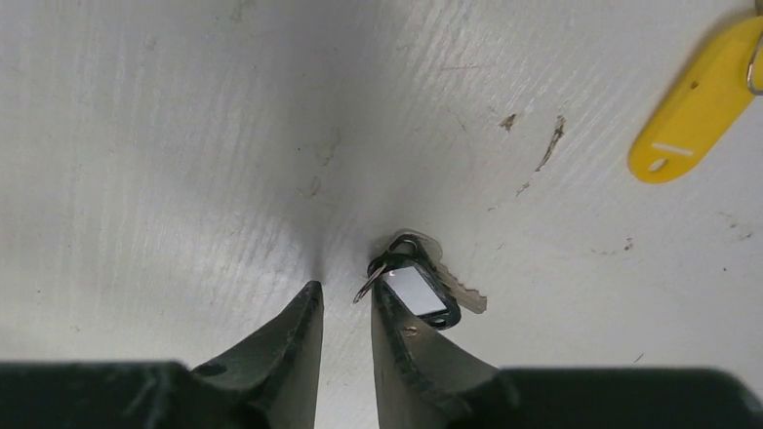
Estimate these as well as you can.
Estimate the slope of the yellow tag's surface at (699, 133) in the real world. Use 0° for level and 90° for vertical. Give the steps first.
Normal (right, down, forward): (0.04, 0.62, -0.79)
Up: (0.11, 0.54, -0.83)
Result: 6 deg
